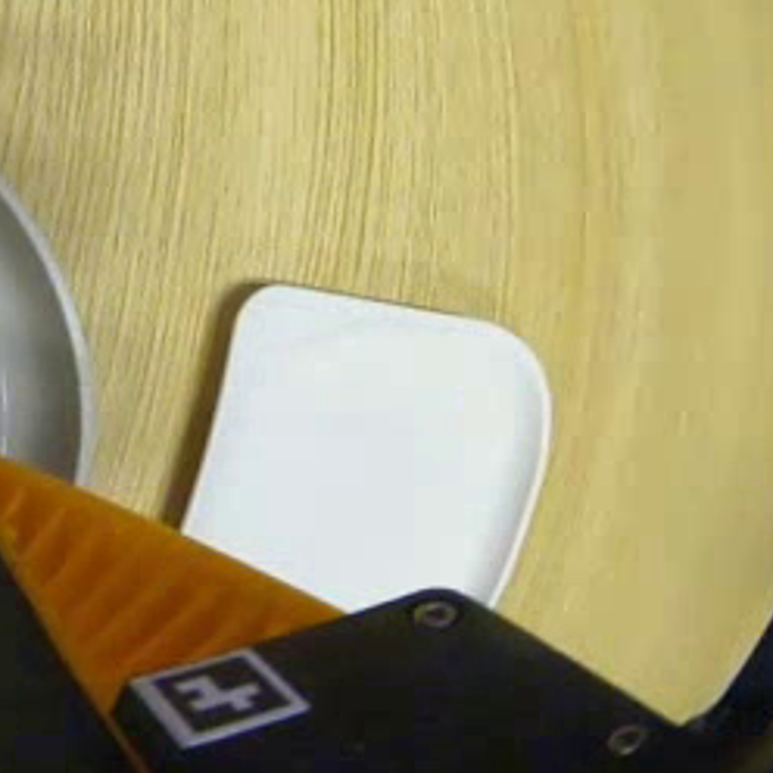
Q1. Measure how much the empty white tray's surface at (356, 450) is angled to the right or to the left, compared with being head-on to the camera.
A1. 37 degrees right

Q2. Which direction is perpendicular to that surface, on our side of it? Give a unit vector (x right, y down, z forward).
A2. (0.62, 0.01, -0.79)

